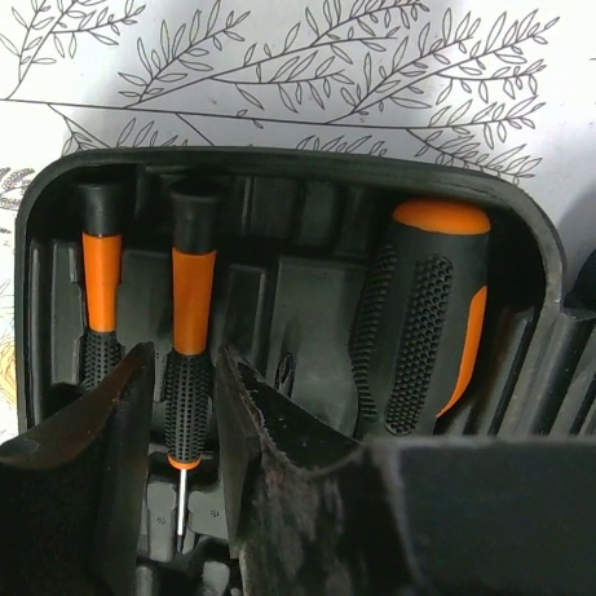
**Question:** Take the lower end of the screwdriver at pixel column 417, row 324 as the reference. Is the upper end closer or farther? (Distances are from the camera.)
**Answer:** closer

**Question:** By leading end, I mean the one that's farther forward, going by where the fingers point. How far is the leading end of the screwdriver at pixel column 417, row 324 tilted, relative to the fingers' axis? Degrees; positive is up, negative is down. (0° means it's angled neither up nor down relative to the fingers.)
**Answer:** 61

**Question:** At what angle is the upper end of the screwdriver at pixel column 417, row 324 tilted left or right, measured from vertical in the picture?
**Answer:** 12 degrees right

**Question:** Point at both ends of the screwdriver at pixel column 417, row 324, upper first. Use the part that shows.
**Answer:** column 443, row 200 and column 391, row 446

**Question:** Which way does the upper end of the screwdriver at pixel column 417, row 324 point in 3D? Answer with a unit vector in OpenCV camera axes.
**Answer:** [0.11, -0.93, -0.36]

